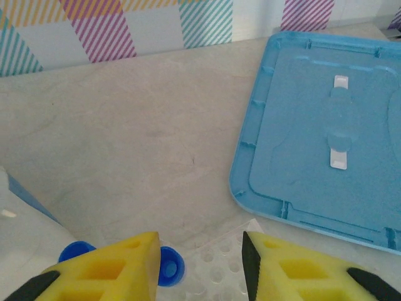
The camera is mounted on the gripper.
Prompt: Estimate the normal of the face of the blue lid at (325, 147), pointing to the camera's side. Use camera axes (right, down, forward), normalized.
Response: (-0.07, -0.53, -0.84)

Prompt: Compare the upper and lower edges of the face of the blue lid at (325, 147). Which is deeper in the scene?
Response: the upper edge

